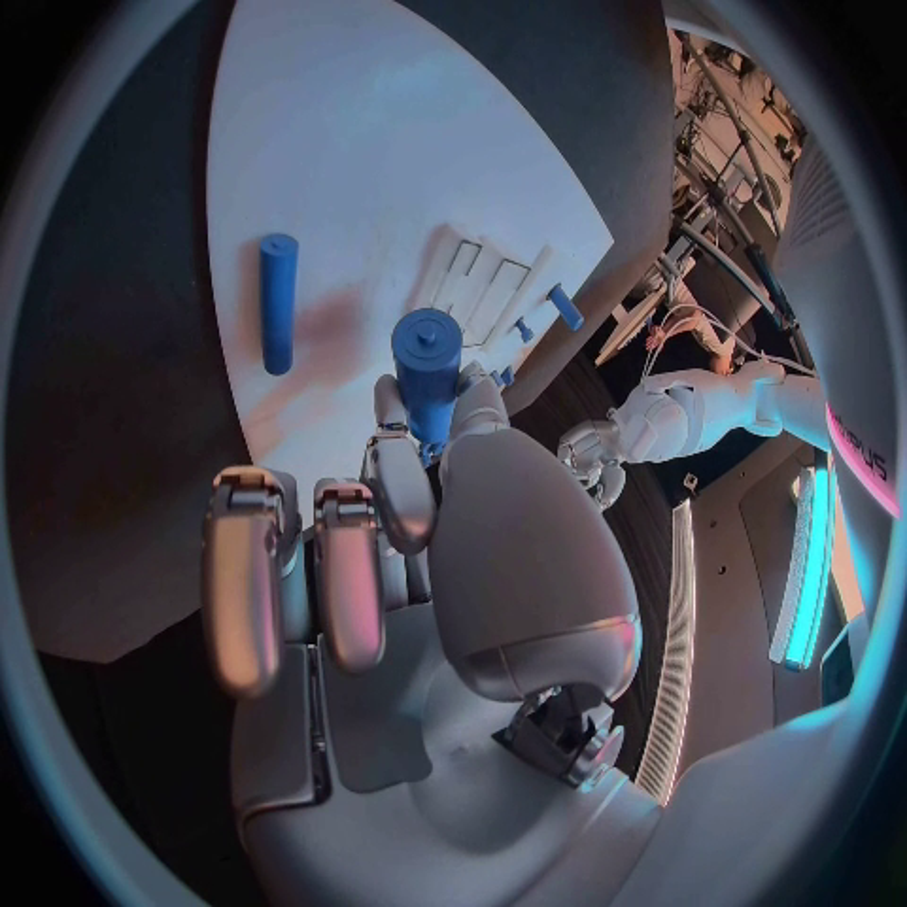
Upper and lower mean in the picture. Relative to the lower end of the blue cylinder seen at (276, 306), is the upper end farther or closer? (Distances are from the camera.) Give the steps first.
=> Ends: upper (278, 235); lower (278, 375)
Axis, lower to upper (right, down, forward): x=0.45, y=-0.50, z=-0.74
Result: Closer
